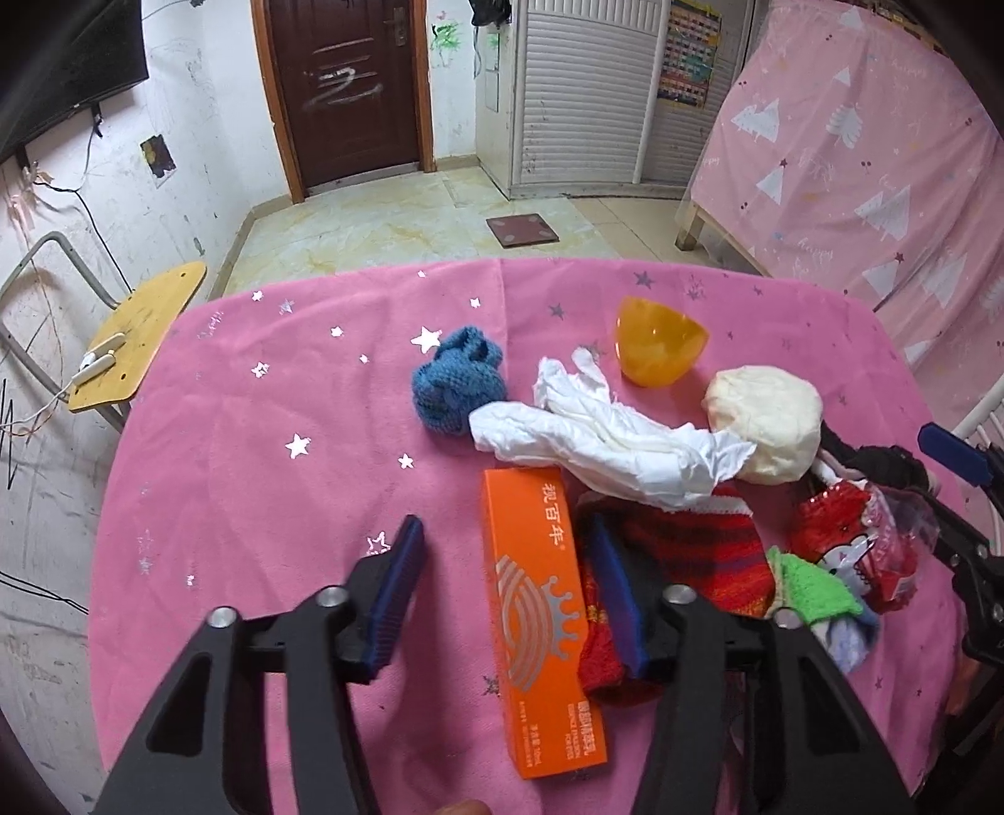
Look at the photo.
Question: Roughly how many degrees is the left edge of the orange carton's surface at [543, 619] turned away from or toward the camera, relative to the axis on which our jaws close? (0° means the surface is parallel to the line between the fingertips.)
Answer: 2° toward the camera

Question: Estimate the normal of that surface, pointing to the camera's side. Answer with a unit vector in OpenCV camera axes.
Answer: [0.04, -0.57, -0.82]

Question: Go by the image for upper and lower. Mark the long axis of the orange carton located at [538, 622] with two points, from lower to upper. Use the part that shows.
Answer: [554, 776] and [519, 465]

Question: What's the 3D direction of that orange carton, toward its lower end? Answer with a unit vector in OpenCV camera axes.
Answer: [0.09, 0.82, -0.56]

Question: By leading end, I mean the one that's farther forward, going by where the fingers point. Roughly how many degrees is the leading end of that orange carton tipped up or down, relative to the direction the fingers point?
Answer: 43° up

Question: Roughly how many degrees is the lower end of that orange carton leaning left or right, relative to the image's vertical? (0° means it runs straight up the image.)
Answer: 6° right

